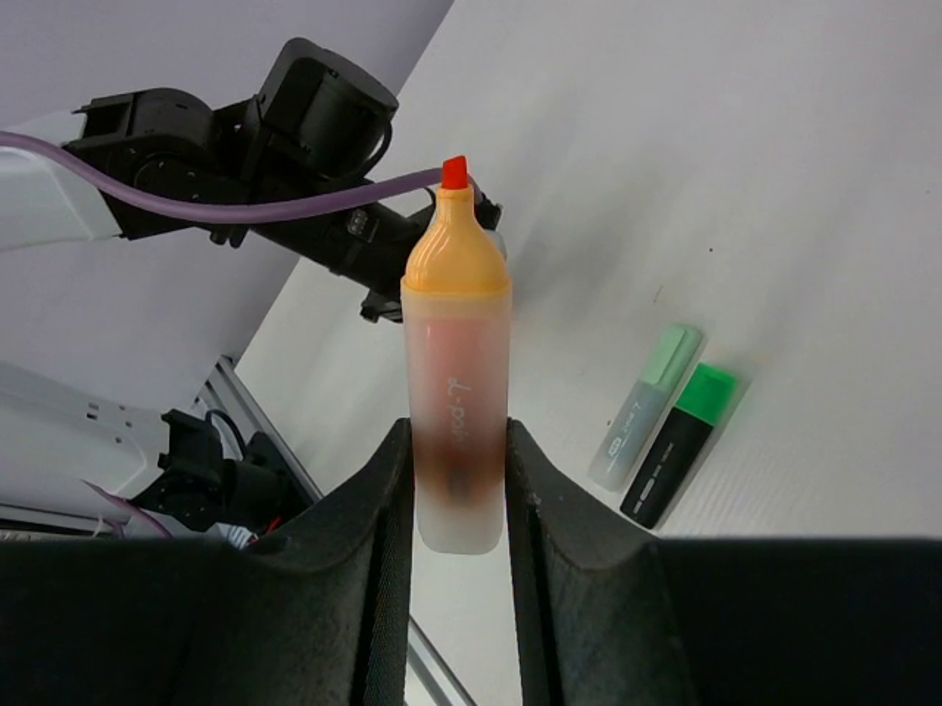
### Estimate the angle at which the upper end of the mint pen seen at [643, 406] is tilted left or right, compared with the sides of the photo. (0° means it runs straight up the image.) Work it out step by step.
Ends: upper [688, 326]; lower [599, 485]
Result: 29 deg right

